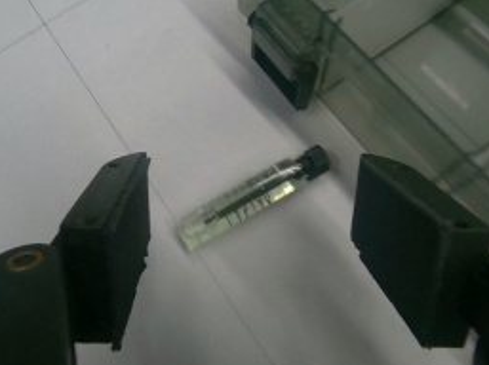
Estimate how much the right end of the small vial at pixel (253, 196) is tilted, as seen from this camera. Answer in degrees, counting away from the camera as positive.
1

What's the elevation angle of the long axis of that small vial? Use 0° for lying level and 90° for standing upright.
5°

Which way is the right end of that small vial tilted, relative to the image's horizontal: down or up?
Up

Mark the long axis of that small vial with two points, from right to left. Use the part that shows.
(326, 155) and (181, 237)

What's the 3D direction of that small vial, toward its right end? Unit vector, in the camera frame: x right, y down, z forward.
x=0.87, y=-0.49, z=0.01

